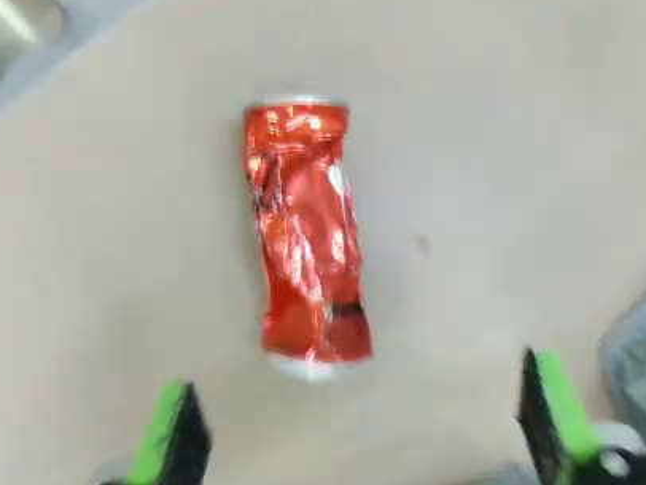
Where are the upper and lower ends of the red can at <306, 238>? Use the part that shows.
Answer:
<286, 99> and <327, 378>
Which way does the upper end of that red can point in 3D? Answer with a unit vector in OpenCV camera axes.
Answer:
[-0.14, -0.99, -0.10]
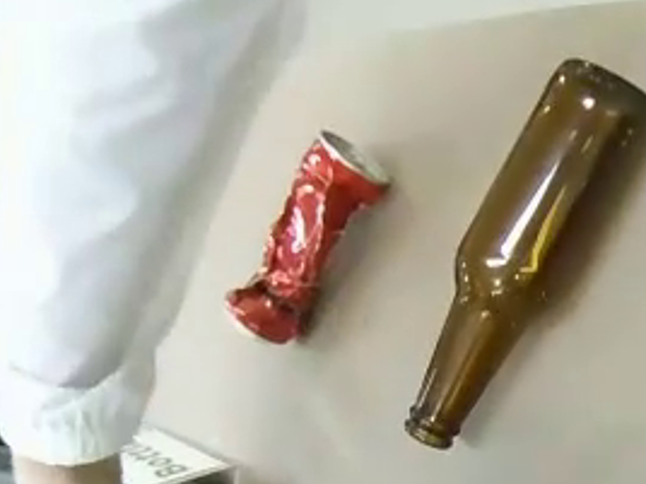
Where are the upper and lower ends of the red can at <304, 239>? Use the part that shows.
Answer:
<353, 143> and <260, 337>
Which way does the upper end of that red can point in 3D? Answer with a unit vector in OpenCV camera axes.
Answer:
[0.42, -0.87, -0.26]
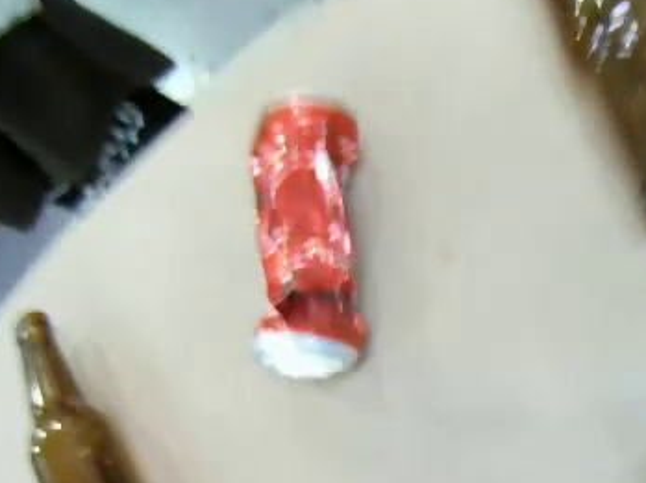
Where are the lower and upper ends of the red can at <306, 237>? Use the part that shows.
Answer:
<317, 378> and <302, 96>
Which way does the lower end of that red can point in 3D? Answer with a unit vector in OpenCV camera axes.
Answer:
[0.07, 0.93, -0.35]
